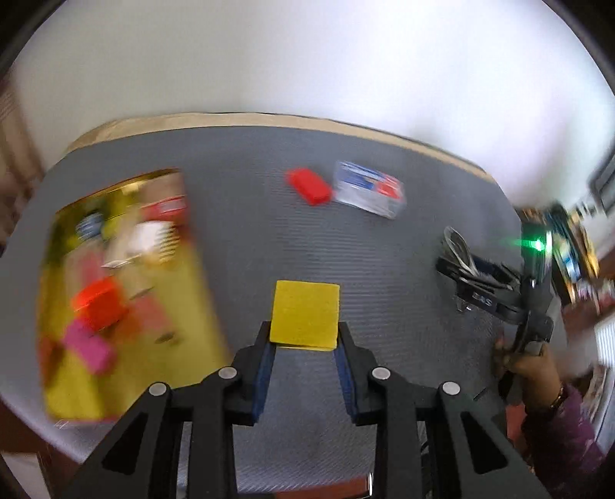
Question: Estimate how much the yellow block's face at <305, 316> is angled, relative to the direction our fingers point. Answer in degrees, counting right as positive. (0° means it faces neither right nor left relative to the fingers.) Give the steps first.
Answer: Normal (right, down, forward): (0.01, -0.46, -0.89)
Fingers: (-0.03, -0.21, 0.98)
Result: -2

